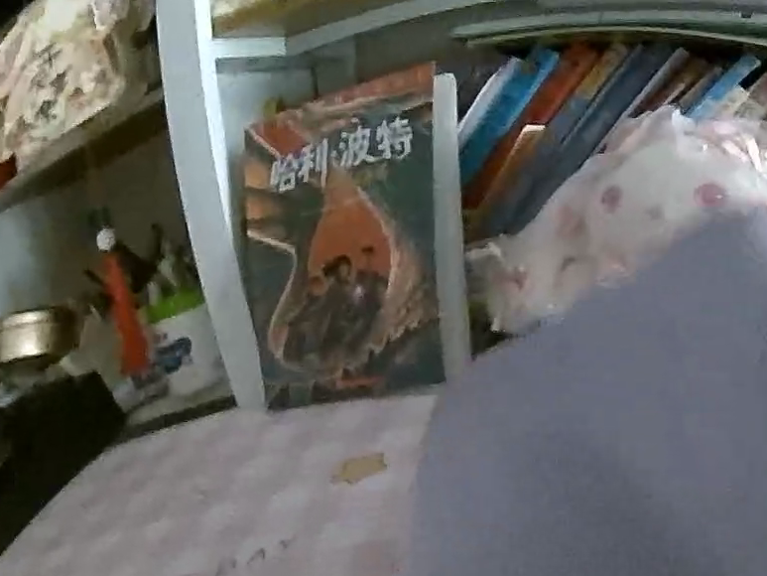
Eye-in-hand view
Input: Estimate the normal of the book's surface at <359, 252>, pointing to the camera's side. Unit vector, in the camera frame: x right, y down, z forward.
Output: [-0.53, 0.06, -0.85]
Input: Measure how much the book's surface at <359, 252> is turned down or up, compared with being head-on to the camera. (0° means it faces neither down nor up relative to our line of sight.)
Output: 1° down
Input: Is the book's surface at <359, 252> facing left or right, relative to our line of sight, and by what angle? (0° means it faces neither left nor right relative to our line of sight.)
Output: 34° left
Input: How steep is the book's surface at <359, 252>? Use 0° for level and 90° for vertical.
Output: 77°
